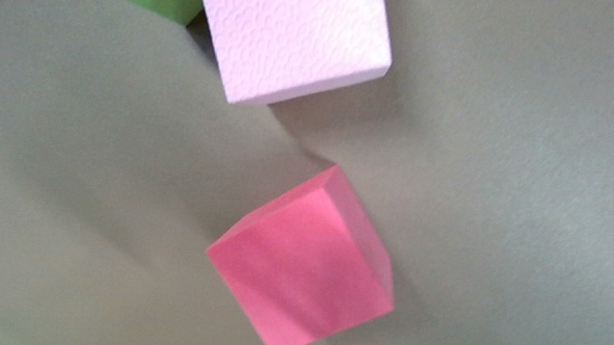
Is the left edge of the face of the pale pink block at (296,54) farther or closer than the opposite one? farther
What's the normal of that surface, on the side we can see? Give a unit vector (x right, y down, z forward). [-0.16, 0.15, -0.98]
